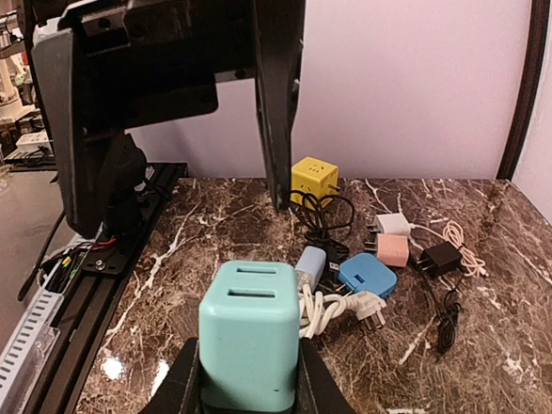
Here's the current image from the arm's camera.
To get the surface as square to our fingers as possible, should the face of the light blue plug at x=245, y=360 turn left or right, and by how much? Turn it 5 degrees right
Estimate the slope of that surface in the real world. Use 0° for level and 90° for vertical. 61 degrees
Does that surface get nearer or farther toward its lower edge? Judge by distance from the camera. Farther
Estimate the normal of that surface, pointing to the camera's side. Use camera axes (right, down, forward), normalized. x=0.01, y=0.11, z=-0.99
